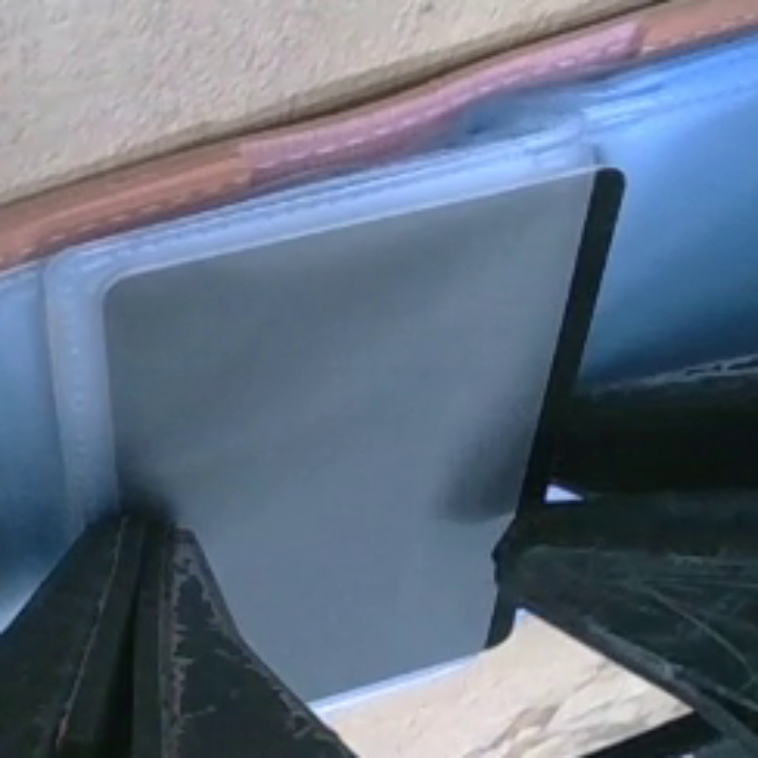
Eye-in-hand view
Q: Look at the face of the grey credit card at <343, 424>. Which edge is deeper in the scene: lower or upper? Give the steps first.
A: Normal (right, down, forward): x=0.42, y=0.66, z=-0.63
Result: Lower.
